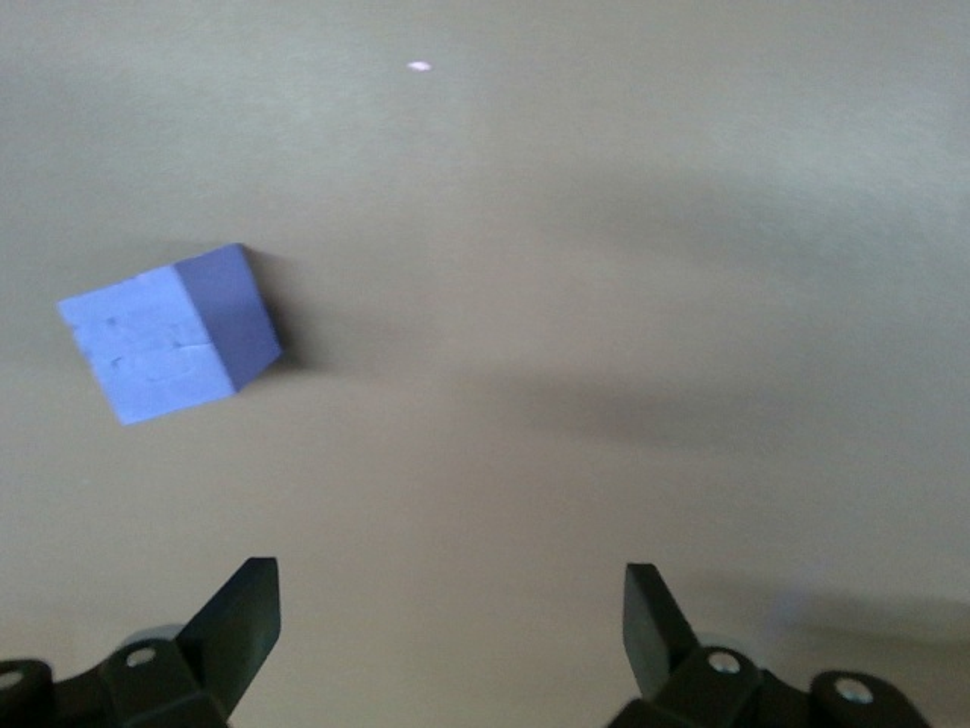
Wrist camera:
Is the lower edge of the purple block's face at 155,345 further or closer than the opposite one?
Further.
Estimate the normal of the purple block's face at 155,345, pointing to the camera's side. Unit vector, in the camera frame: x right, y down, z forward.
[-0.05, 0.34, -0.94]
